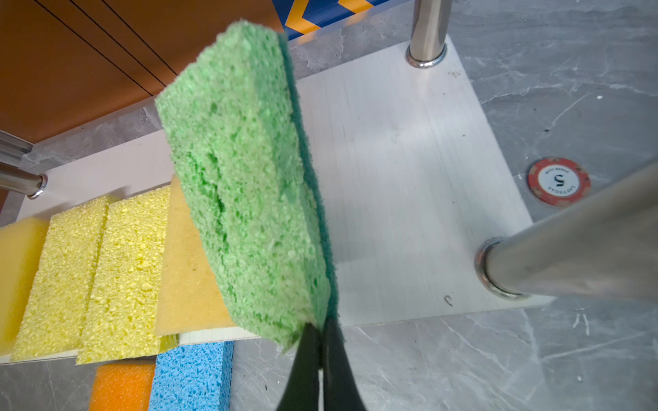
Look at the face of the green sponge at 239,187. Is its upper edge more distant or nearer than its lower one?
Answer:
Nearer
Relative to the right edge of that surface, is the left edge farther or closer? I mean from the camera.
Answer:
Farther
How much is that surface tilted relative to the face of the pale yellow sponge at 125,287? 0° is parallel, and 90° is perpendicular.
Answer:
39°
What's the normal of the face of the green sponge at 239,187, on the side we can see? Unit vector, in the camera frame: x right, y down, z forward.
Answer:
[-0.52, 0.30, -0.80]
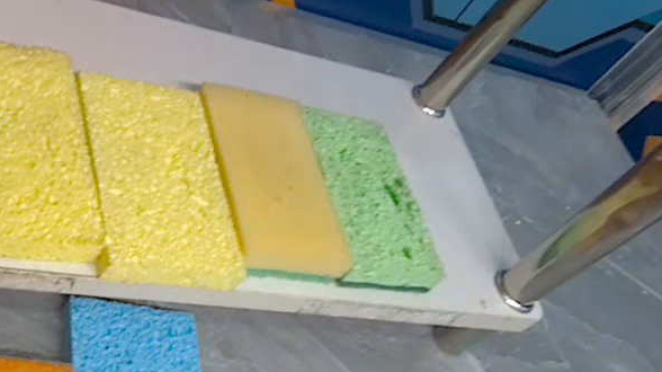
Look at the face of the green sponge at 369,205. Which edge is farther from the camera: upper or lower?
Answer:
Upper
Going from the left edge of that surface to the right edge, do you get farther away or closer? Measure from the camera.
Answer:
Farther away
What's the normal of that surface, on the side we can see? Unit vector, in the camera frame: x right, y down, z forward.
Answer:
[0.55, -0.60, -0.58]
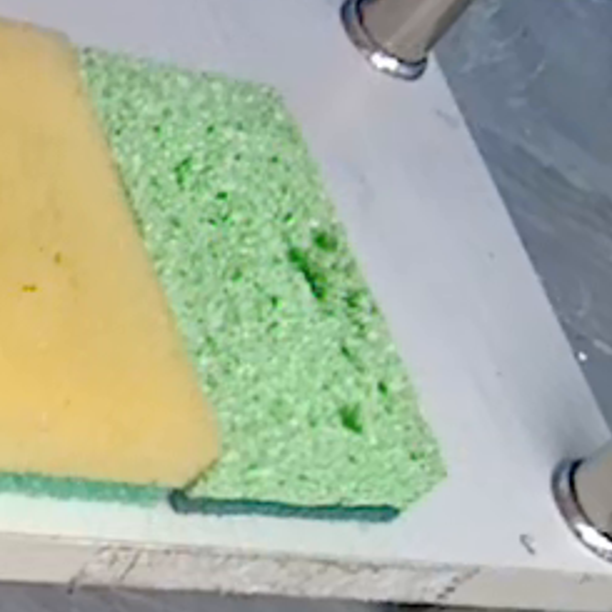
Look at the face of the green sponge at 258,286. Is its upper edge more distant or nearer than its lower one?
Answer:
More distant
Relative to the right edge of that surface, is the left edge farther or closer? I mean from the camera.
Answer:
Closer
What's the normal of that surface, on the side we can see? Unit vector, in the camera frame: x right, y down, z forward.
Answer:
[0.62, -0.61, -0.49]
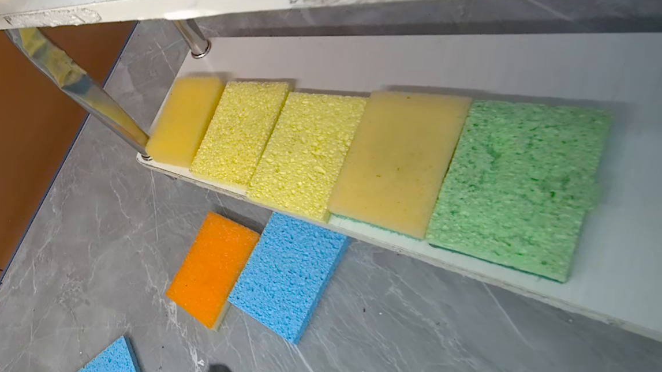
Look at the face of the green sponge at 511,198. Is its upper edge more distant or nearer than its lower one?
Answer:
More distant
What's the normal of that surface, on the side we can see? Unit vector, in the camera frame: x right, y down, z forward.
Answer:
[-0.19, -0.40, -0.90]
